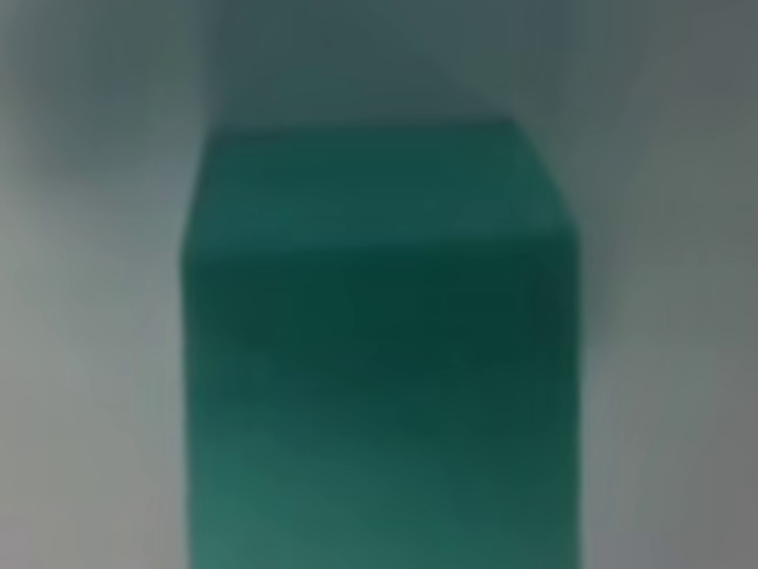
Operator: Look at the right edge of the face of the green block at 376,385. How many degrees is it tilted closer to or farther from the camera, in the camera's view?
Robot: 5 deg farther from the camera.
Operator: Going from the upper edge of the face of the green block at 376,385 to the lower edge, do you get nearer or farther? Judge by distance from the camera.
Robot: Farther.
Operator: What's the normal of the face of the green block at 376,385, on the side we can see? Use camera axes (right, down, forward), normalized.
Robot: x=0.09, y=0.19, z=-0.98
